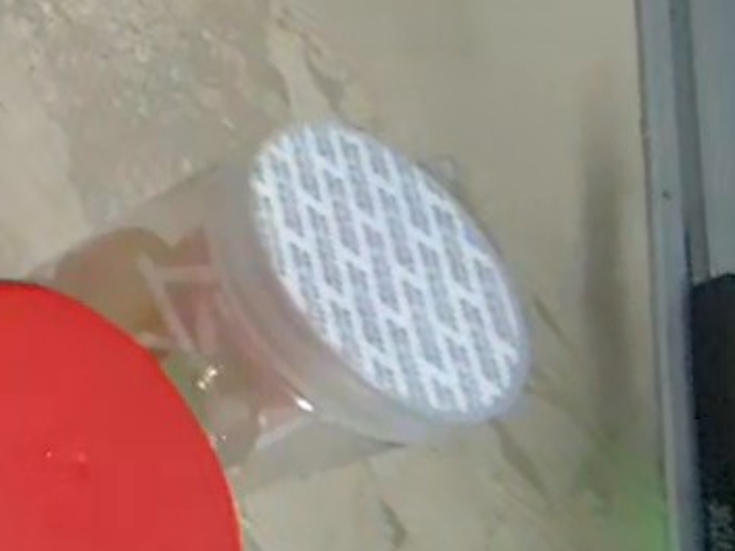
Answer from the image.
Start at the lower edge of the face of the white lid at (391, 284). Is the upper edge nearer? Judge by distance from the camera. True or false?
False
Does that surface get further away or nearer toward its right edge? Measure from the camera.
Further away
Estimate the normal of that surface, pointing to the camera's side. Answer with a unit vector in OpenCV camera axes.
x=0.67, y=-0.36, z=-0.65
